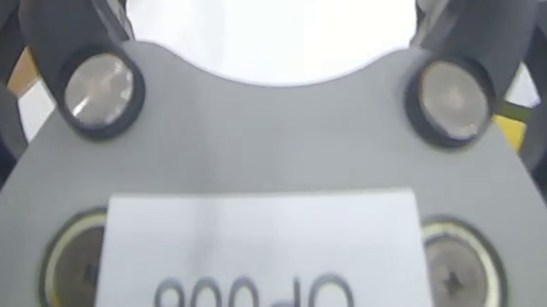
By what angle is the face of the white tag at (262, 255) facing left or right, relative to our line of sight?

left by 1 degree

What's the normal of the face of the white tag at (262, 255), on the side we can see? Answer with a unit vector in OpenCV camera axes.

x=-0.01, y=-0.11, z=-0.99

